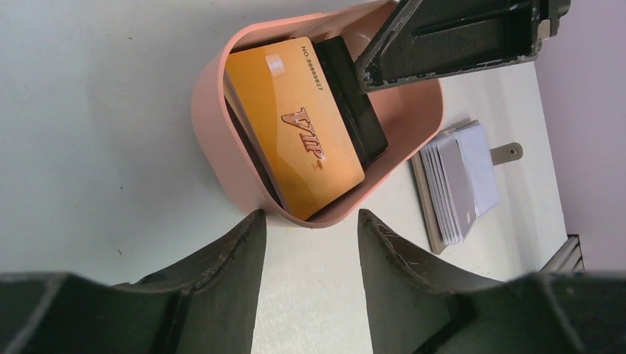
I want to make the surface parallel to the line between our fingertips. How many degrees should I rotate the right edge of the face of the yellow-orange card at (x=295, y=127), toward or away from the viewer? turn it 34° toward the viewer
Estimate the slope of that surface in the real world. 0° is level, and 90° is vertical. 6°
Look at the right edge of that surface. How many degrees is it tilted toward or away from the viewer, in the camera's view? 32° away from the viewer
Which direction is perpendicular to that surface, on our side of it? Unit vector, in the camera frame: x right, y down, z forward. (0.56, -0.10, -0.82)
